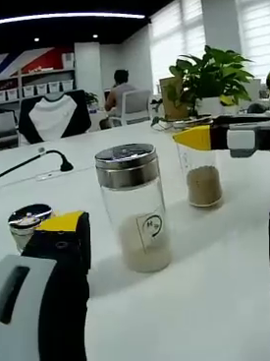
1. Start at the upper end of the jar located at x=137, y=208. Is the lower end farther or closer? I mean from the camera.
Farther
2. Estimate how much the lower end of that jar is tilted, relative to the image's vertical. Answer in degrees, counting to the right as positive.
10
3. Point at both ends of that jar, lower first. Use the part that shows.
x=149, y=272 and x=128, y=144
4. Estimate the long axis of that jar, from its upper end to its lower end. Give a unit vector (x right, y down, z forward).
x=0.12, y=0.93, z=0.34
